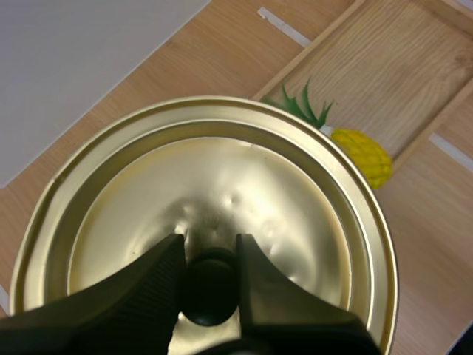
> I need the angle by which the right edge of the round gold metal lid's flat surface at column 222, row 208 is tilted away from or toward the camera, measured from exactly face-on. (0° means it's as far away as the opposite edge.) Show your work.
Normal (right, down, forward): x=-0.03, y=-0.05, z=-1.00
Result: toward the camera by 4 degrees
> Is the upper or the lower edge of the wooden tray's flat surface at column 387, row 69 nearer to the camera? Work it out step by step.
Normal (right, down, forward): x=-0.10, y=-0.22, z=-0.97
Result: the lower edge
